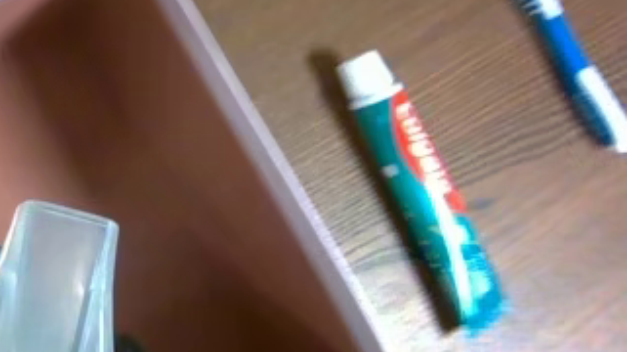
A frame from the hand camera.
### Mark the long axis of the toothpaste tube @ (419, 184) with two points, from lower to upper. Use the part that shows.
(489, 327) and (357, 56)

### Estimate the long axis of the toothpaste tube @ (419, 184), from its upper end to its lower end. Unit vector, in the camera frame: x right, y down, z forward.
x=0.39, y=0.89, z=0.22

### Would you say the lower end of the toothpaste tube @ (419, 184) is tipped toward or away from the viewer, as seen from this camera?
Away.

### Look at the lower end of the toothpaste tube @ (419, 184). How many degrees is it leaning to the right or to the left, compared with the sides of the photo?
26 degrees right.

